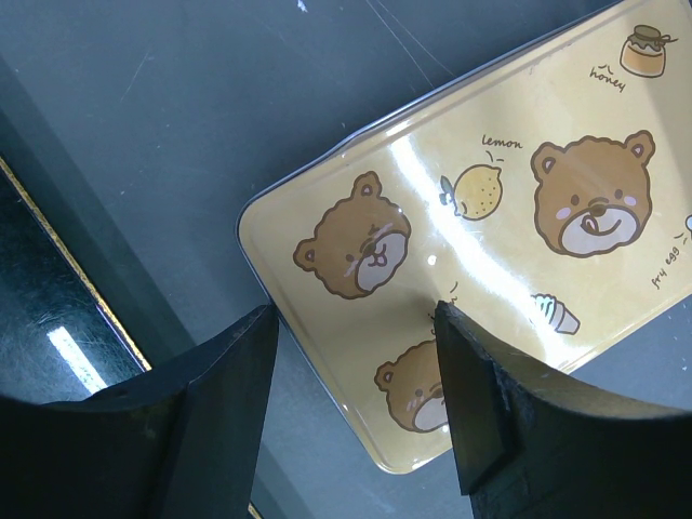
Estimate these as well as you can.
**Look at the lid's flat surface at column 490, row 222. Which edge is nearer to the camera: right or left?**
left

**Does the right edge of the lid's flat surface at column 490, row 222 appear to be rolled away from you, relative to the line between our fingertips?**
yes

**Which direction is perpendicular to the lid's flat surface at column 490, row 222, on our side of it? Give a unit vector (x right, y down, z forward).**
x=0.20, y=0.11, z=-0.97

